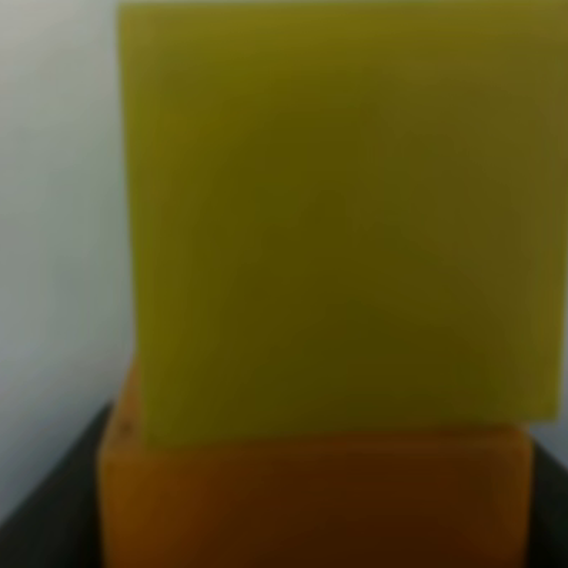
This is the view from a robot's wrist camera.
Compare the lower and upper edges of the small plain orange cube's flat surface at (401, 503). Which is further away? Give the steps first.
Normal (right, down, forward): [0.16, 0.35, -0.92]
Result: The lower edge.

